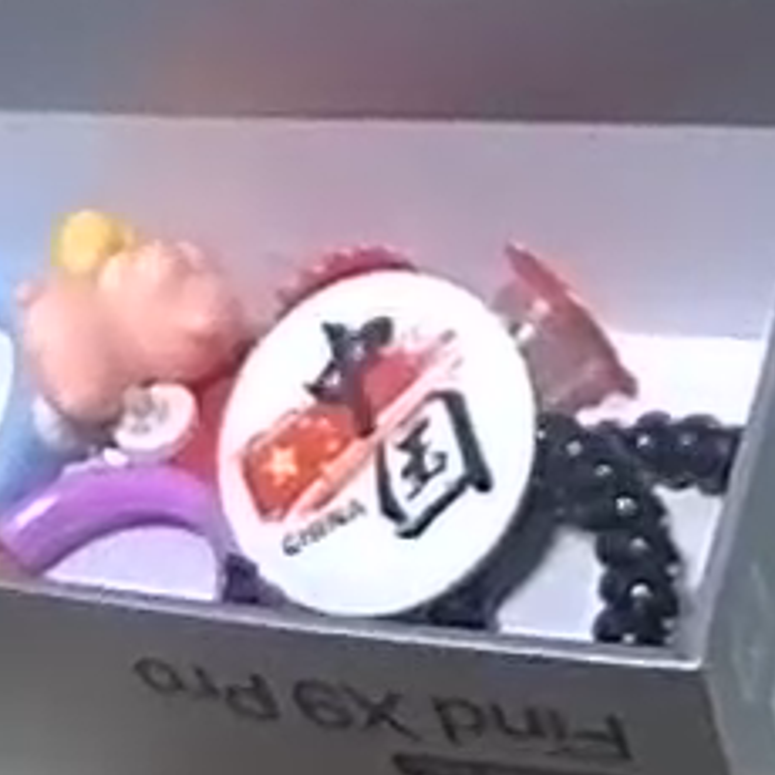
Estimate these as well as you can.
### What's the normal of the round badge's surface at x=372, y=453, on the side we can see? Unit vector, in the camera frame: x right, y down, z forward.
[-0.46, -0.24, -0.85]

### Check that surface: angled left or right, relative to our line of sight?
left

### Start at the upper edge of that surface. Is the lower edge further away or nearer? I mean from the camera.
nearer

